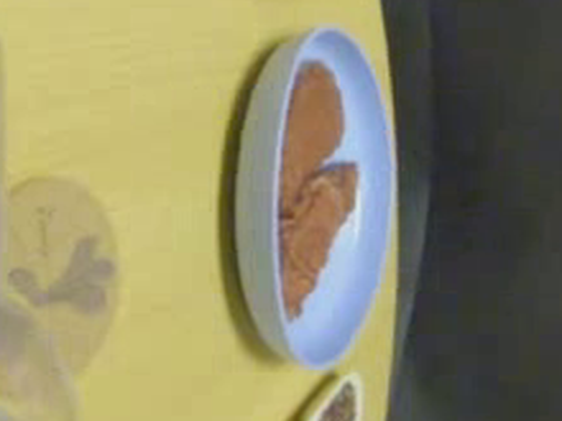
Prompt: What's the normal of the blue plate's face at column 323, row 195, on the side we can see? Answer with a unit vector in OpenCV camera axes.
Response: (0.92, 0.06, -0.39)

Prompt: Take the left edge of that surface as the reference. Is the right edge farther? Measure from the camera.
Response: Yes

